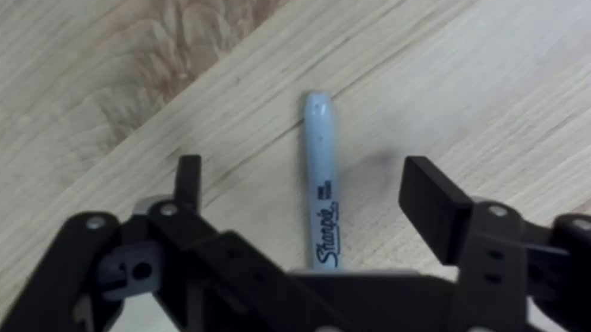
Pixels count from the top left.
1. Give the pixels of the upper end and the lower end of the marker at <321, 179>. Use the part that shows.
<318, 90> and <324, 272>
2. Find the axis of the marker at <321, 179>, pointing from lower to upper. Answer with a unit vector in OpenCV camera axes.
(-0.04, -0.91, -0.42)
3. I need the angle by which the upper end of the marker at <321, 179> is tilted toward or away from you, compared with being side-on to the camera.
28 degrees toward me
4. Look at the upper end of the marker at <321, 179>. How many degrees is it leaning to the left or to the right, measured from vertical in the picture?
2 degrees to the left
